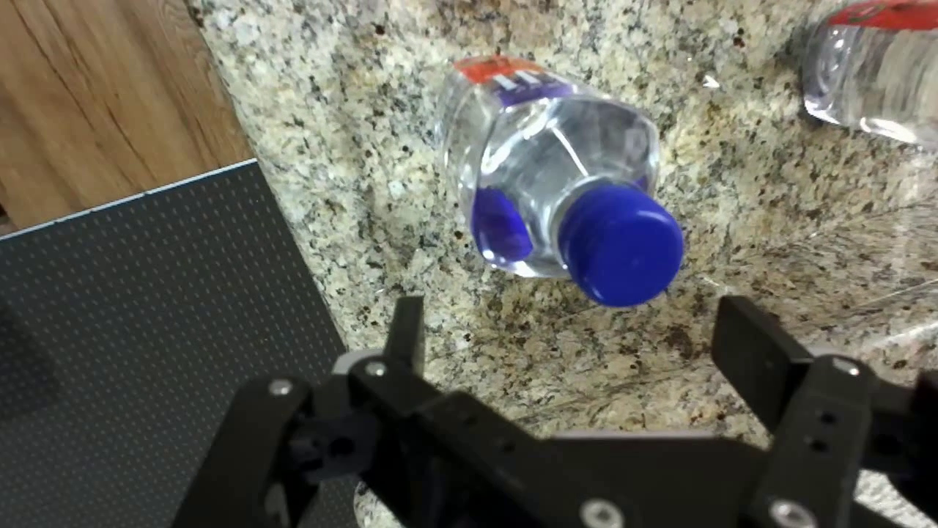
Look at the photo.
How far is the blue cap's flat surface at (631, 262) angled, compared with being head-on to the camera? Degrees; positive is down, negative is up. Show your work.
Normal (right, down, forward): (0.16, 0.46, -0.87)
Result: 30

